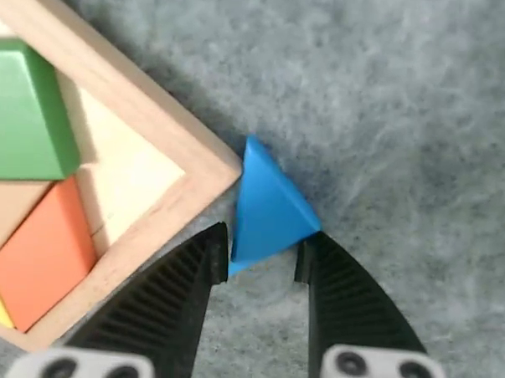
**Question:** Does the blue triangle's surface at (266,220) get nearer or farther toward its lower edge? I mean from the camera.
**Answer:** farther

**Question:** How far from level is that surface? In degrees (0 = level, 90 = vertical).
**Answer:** 3 degrees

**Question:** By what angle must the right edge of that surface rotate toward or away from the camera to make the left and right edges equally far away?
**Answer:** 0 degrees

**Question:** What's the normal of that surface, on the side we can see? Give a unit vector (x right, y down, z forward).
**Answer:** x=-0.03, y=0.52, z=-0.85

